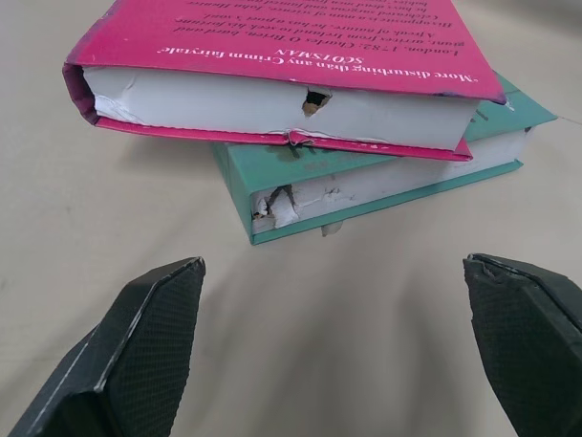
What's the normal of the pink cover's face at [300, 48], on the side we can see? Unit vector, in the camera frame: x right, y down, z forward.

(0.06, -0.67, -0.74)

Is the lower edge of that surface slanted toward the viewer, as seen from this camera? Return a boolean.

True

